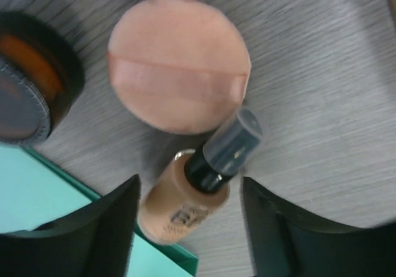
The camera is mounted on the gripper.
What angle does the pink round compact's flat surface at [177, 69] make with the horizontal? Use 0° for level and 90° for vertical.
3 degrees.
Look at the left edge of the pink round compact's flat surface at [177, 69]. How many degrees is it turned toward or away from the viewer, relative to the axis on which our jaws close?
Away by 5 degrees.
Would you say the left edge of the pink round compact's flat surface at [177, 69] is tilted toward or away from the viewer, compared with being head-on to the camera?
Away.
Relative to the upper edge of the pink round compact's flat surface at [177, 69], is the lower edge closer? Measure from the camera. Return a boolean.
False
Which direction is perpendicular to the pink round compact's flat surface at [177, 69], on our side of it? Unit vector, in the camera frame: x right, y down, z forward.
[-0.08, 0.61, -0.79]
